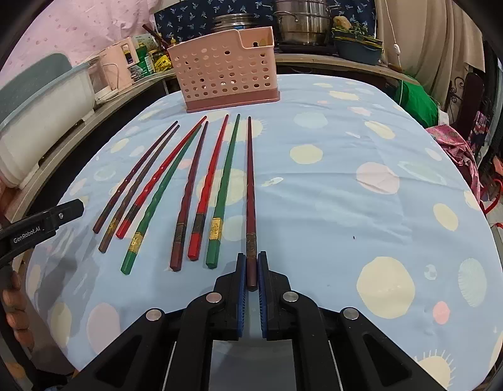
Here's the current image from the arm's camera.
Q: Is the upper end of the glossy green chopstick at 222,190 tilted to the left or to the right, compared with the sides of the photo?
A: Right
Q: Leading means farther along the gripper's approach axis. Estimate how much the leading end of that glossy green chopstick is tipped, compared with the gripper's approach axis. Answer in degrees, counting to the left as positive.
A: -2
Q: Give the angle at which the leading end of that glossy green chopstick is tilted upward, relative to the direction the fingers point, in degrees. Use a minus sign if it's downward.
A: 36
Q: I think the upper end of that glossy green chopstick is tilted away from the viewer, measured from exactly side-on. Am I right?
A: Yep
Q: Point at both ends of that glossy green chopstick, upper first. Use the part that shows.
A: 239,114 and 210,268
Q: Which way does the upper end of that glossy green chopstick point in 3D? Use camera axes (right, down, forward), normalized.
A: (0.03, -0.73, 0.69)
